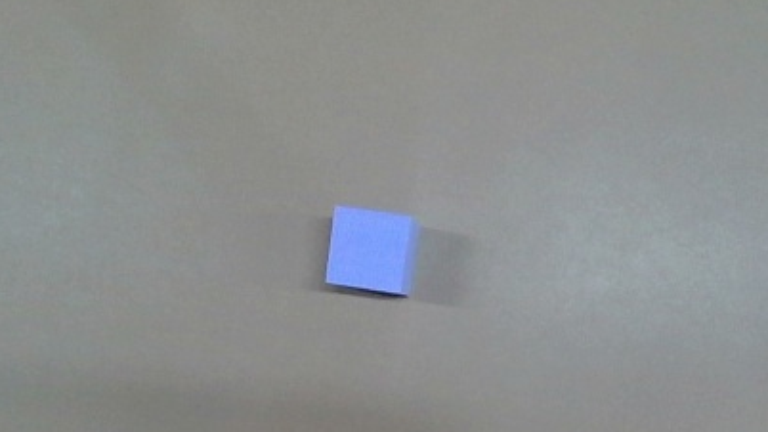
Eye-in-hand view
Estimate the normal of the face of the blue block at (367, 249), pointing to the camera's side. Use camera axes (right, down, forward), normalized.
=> x=-0.13, y=-0.11, z=-0.99
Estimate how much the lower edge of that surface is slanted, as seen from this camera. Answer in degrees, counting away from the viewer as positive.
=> -4
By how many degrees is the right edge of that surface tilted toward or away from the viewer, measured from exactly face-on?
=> 9 degrees toward
